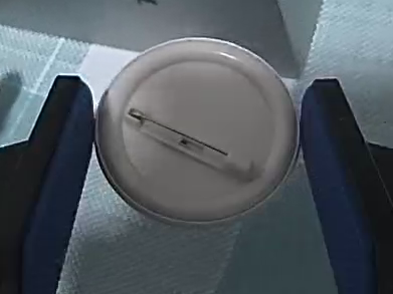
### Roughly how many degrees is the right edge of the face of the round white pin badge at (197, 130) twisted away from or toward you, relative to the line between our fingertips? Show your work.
Normal (right, down, forward): [-0.01, -0.26, -0.97]
Line between the fingertips: [1.00, 0.00, 0.00]
Result: Toward by 1°.

